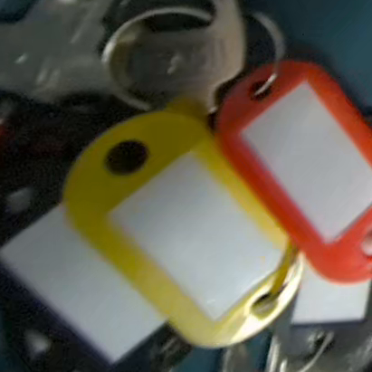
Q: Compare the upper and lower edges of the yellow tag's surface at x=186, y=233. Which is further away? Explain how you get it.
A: Normal (right, down, forward): x=-0.10, y=0.34, z=-0.93
Result: The lower edge.
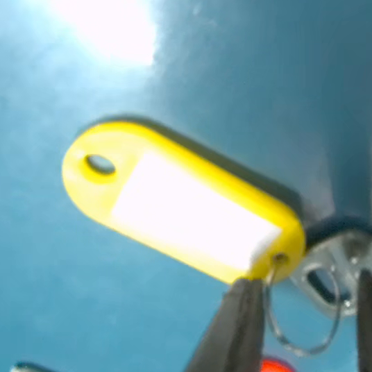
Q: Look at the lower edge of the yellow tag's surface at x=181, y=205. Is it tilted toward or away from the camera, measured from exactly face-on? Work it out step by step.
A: Normal (right, down, forward): x=-0.18, y=0.67, z=-0.72
Result: Away from the camera.
